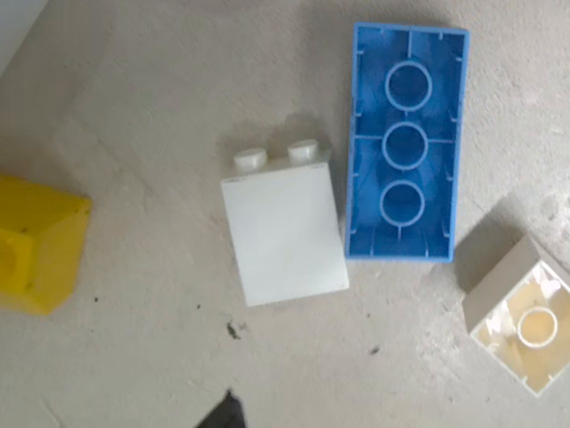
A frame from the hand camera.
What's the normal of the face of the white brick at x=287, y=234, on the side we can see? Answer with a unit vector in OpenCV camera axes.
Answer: x=-0.19, y=0.36, z=-0.91
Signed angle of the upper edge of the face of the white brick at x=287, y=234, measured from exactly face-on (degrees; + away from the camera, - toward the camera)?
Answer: -23
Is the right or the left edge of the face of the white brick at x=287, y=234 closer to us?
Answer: Right.
